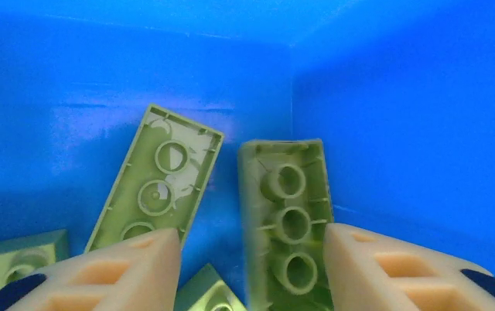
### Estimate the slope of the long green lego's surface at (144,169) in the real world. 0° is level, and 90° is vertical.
4°

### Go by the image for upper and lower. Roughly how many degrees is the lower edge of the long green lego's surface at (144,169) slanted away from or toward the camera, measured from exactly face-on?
3° away from the camera

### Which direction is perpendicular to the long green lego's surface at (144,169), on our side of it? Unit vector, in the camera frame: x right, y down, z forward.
x=0.40, y=0.00, z=-0.92

